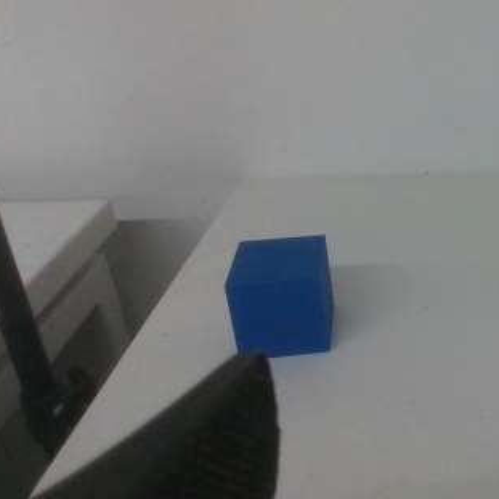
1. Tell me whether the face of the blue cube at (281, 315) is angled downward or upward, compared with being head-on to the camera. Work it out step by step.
Normal (right, down, forward): (-0.18, 0.55, -0.82)
Result: Down
